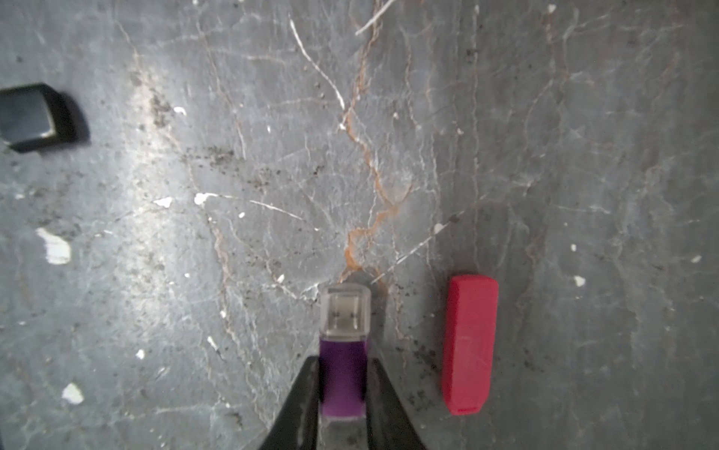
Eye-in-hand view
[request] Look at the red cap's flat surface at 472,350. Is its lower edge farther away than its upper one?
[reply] yes
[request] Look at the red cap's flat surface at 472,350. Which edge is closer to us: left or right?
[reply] left
